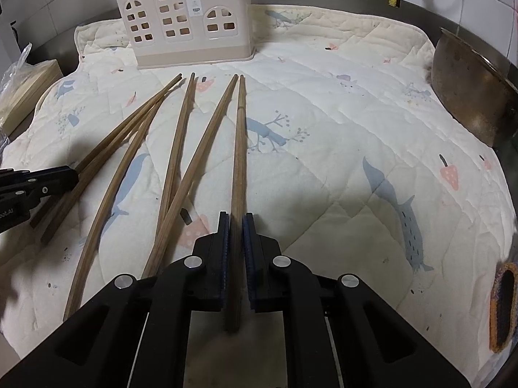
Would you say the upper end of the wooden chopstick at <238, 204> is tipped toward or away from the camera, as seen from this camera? Away from the camera
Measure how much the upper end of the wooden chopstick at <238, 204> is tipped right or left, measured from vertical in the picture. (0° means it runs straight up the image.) 2° right
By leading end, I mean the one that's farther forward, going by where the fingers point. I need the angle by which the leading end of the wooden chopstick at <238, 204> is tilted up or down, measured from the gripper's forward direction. 35° up
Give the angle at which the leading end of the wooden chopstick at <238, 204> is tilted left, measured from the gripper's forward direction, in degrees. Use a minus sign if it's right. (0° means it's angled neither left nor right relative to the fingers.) -3
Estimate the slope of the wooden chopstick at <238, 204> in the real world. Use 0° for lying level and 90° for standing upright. 1°
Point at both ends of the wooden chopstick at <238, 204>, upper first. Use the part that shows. <242, 75> and <232, 332>
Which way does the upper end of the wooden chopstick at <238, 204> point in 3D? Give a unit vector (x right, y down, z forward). x=-0.02, y=-0.84, z=0.54
